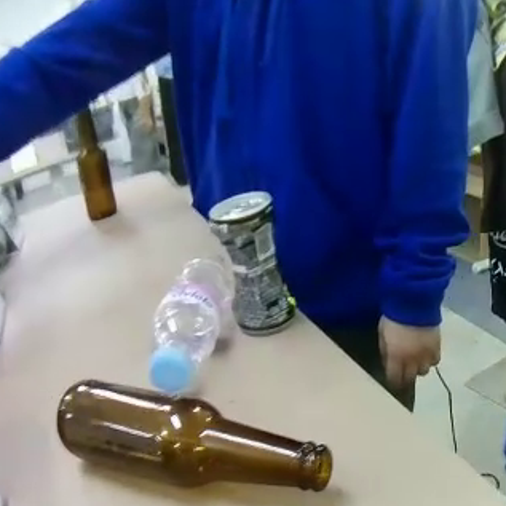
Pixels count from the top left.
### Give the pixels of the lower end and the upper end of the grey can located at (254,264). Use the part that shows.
(269,333) and (241,194)

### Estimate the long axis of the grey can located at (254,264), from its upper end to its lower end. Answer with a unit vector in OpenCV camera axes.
x=0.19, y=0.88, z=0.43

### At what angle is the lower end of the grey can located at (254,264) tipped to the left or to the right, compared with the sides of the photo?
To the right by 12 degrees.

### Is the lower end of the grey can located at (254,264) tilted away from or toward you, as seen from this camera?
Away from me.

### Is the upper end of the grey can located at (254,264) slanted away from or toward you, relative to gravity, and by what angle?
Toward me by 5 degrees.

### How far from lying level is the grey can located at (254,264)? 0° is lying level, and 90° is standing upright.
85 degrees.

